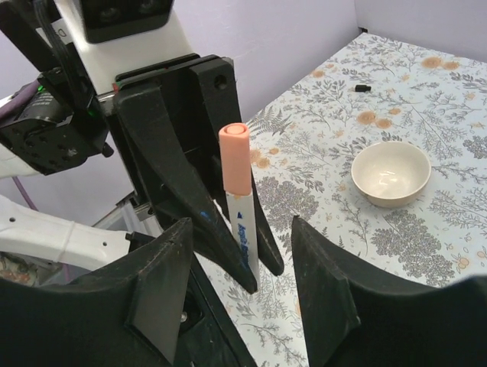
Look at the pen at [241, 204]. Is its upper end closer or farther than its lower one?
Closer

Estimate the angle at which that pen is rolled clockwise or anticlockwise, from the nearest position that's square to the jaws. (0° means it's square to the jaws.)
6° anticlockwise

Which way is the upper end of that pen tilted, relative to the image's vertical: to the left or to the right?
Left

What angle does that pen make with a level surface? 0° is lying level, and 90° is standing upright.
71°

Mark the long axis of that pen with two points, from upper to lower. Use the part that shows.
[228, 124] and [254, 286]

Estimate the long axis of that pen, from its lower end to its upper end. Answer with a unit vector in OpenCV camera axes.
[-0.11, -0.74, -0.66]

